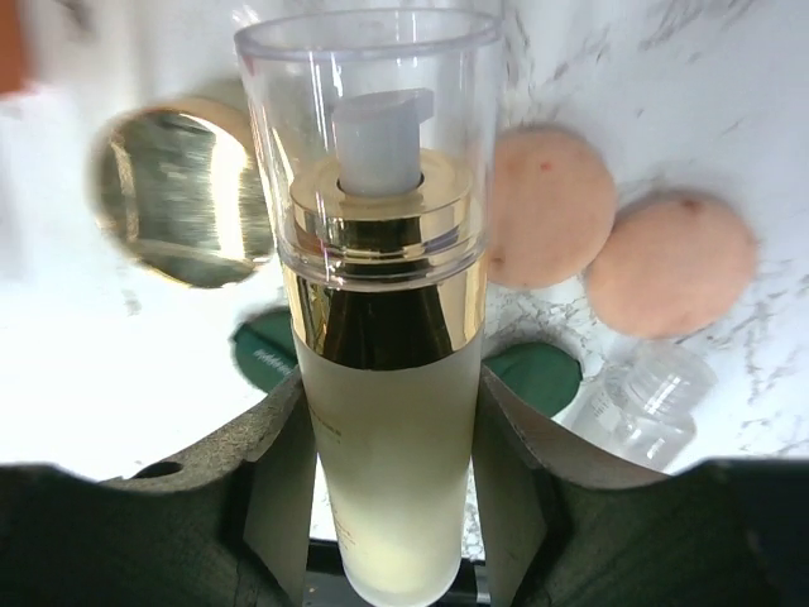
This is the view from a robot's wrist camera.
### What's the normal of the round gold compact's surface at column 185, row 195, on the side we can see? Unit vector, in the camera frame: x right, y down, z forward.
[-0.05, 0.51, -0.86]

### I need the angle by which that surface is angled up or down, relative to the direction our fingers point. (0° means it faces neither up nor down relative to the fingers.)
Up by 19 degrees.

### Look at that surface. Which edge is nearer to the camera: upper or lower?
Upper.

